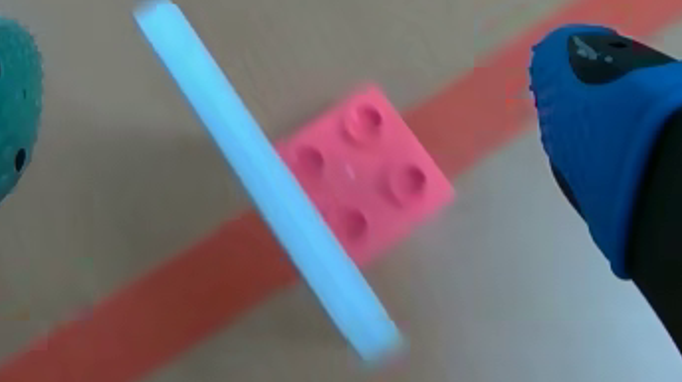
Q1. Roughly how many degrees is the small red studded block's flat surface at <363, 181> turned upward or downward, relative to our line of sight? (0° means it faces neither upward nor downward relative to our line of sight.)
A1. Up by 6 degrees.

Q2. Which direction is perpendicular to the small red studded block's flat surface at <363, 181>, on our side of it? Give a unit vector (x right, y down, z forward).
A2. [-0.03, -0.09, -1.00]

